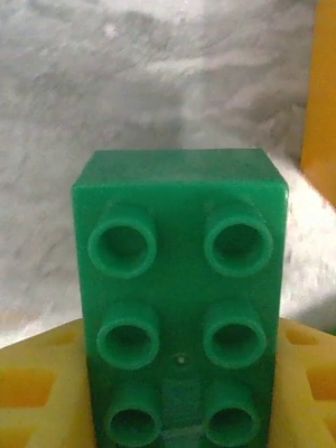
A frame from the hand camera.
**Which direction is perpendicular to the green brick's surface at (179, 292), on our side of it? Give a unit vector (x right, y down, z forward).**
[0.02, 0.35, -0.94]

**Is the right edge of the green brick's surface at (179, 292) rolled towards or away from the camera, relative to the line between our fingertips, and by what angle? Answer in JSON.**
{"direction": "away", "degrees": 2}

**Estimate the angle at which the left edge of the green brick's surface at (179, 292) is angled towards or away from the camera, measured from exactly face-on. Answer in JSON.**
{"direction": "towards", "degrees": 3}

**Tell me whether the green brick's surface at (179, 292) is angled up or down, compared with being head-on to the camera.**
Down

